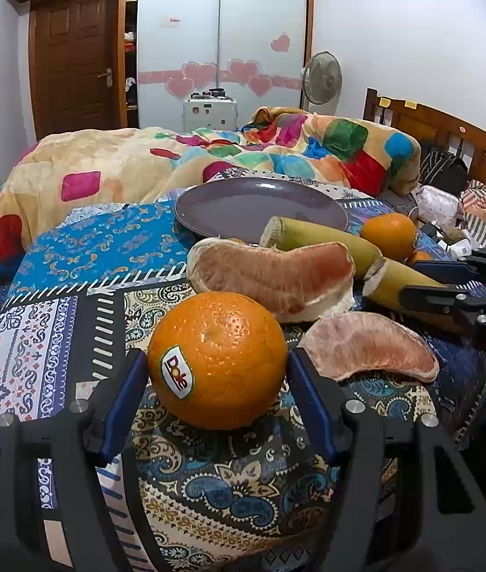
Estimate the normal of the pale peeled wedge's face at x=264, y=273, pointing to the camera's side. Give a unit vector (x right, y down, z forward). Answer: x=-0.06, y=0.11, z=-0.99
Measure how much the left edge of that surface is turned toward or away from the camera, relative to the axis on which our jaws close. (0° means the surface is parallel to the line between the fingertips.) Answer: 9° away
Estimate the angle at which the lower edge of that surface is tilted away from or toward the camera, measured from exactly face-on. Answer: 4° away
